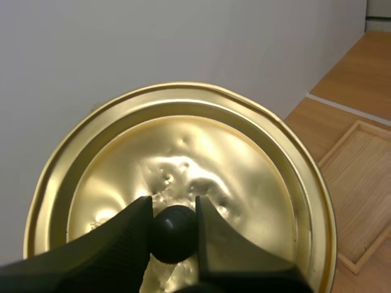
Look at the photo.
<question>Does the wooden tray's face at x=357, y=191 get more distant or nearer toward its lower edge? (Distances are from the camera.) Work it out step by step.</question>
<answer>Normal (right, down, forward): [-0.44, -0.53, -0.72]
Result: Nearer.</answer>
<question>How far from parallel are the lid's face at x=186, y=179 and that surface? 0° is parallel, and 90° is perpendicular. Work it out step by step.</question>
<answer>Normal (right, down, forward): [-0.04, -0.14, -0.99]
Other normal: [-0.44, -0.53, -0.72]
Result: 36 degrees.</answer>
